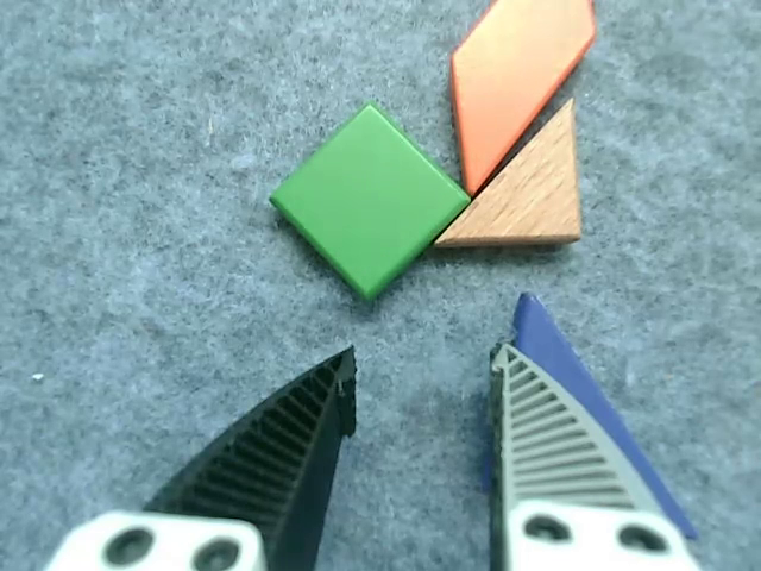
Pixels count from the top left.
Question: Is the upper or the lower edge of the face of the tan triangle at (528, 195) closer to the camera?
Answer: The lower edge

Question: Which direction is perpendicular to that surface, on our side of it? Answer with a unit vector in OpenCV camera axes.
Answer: x=-0.03, y=-0.11, z=-0.99

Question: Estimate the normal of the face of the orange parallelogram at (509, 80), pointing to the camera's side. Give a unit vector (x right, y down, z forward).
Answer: x=-0.06, y=-0.06, z=-1.00

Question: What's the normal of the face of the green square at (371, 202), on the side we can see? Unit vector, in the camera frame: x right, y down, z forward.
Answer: x=-0.04, y=-0.10, z=-0.99

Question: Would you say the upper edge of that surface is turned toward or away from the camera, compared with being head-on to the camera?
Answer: Away from the camera

